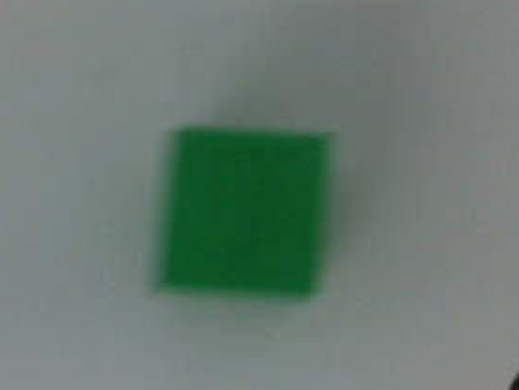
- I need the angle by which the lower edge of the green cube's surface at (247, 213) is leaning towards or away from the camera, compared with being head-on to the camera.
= towards by 4 degrees
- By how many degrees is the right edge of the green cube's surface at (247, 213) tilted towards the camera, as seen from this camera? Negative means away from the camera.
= -2
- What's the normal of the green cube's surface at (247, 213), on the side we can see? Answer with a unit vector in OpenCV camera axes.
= x=0.06, y=-0.08, z=-0.99
